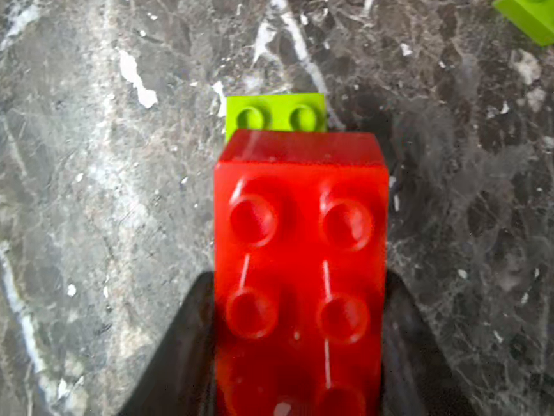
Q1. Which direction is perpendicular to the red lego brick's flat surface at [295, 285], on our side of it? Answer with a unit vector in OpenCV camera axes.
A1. (-0.06, 0.32, -0.95)

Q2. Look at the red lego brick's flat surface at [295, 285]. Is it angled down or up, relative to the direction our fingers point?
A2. Up.

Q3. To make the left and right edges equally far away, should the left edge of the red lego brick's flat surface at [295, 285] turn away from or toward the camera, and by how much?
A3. Turn it toward the camera by 2 degrees.

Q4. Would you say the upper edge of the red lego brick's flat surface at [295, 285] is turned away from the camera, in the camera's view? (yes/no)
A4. No.

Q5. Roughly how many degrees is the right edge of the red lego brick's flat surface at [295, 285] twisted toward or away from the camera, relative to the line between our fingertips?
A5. Toward by 1 degree.

